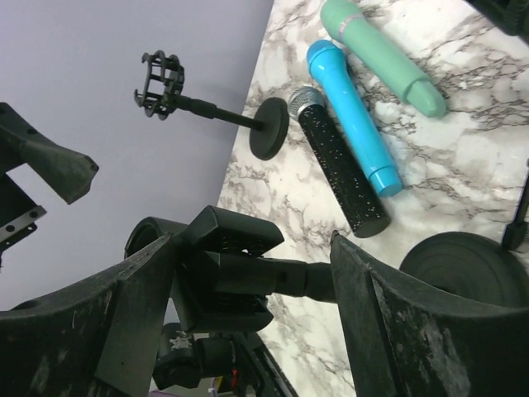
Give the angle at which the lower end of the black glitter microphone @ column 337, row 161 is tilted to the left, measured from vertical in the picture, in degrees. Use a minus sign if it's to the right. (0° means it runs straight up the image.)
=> -28
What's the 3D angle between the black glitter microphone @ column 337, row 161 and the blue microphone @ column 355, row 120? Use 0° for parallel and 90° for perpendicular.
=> 7 degrees
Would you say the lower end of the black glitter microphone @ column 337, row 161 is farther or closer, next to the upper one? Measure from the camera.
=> Closer
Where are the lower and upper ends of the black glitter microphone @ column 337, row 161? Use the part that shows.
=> column 376, row 233 and column 298, row 89
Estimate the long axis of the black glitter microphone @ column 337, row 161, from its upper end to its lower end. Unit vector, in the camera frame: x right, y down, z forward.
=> x=0.25, y=0.77, z=-0.58
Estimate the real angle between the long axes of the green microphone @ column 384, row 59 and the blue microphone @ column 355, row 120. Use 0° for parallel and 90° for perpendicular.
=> 9 degrees
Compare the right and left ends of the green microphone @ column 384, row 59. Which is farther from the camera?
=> Left
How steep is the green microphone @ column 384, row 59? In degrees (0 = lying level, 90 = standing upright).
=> 4 degrees
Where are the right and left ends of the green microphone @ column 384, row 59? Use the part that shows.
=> column 442, row 115 and column 324, row 3
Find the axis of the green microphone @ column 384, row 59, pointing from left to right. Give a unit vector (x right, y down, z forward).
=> x=0.31, y=0.75, z=-0.59
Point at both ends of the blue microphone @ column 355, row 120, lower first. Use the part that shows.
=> column 392, row 195 and column 316, row 41
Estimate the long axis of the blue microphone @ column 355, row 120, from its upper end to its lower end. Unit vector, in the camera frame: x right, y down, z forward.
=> x=0.22, y=0.84, z=-0.49
